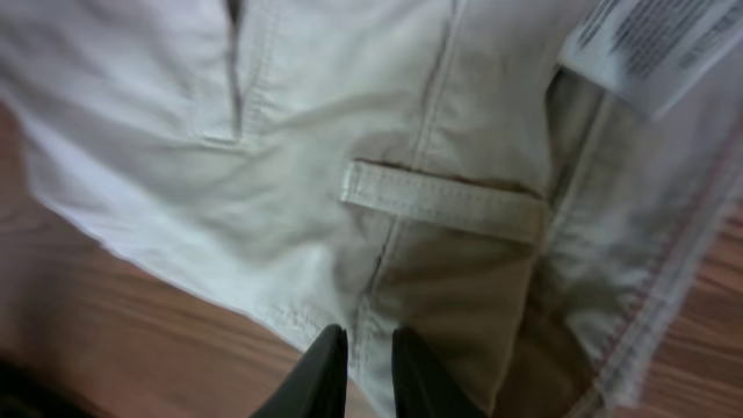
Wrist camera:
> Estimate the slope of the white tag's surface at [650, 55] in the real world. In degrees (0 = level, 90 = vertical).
8°
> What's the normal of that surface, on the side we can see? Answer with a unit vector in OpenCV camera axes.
[-0.38, 0.45, -0.81]
